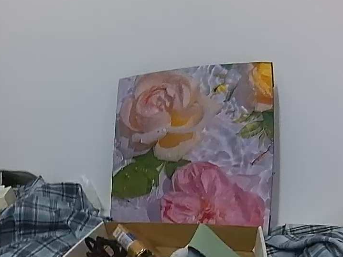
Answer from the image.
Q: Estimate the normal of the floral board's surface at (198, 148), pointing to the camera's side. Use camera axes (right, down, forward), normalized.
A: [-0.43, -0.23, -0.87]
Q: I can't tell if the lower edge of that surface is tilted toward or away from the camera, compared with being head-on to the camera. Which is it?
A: Toward
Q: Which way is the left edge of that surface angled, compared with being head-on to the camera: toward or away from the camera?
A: Away
